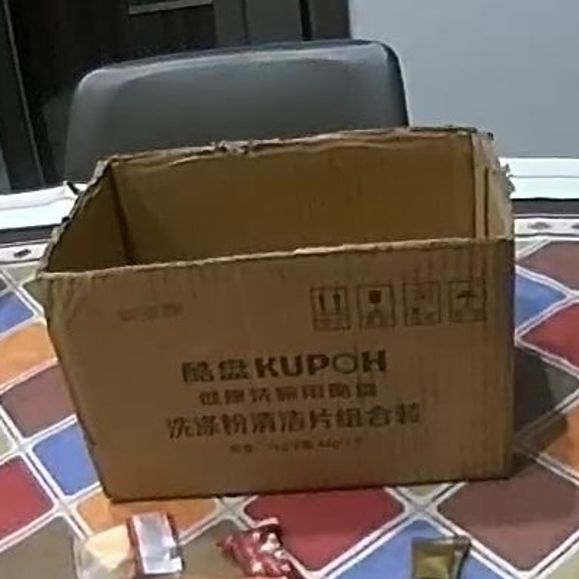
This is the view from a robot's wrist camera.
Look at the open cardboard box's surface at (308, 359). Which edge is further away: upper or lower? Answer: lower
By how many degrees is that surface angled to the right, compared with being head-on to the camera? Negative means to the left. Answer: -5
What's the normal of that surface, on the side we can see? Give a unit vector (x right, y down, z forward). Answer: [-0.09, 0.53, -0.84]
